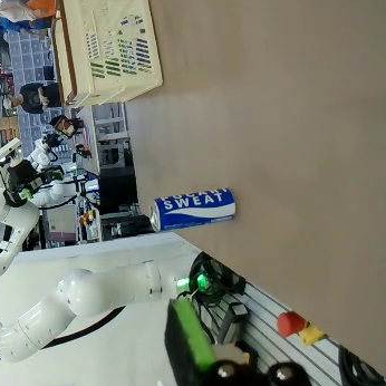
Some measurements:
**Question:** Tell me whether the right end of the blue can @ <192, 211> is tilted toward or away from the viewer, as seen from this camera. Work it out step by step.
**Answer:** Ends: right <234, 202>; left <150, 219>
Axis, left to right (right, down, forward): x=0.95, y=-0.19, z=0.23
Result: away

